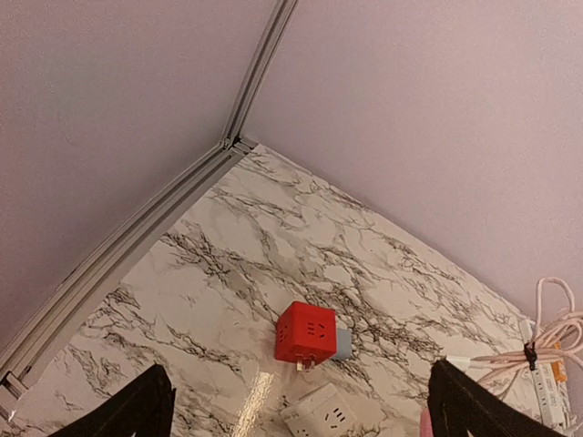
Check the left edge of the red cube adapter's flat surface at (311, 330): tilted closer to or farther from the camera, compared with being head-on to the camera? closer
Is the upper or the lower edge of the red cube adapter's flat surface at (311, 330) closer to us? lower
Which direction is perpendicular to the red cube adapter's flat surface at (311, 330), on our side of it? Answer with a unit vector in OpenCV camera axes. [0.39, -0.66, -0.64]
